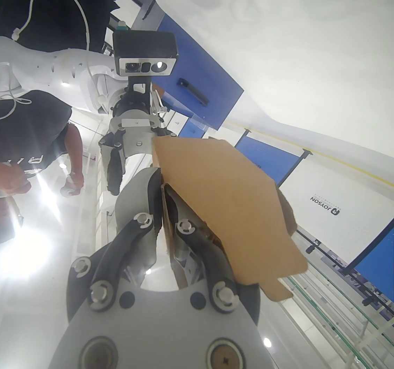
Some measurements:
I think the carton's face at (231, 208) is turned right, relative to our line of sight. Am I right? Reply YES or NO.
YES

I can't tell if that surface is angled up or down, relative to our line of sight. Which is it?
Up

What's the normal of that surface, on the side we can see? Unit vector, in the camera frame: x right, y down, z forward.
[0.15, -0.76, -0.63]

